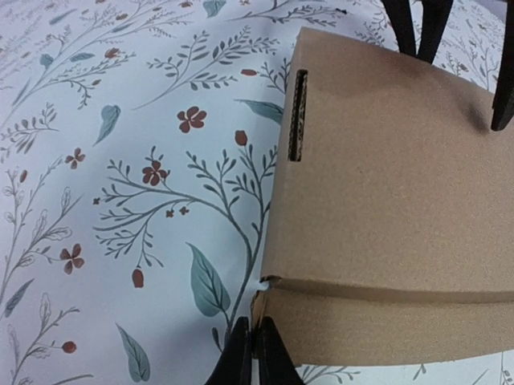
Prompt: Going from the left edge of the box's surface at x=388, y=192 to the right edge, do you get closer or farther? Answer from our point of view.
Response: Farther.

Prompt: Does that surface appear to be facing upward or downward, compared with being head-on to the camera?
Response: Up.

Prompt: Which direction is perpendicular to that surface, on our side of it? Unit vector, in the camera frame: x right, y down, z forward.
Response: (0.07, -0.39, -0.92)

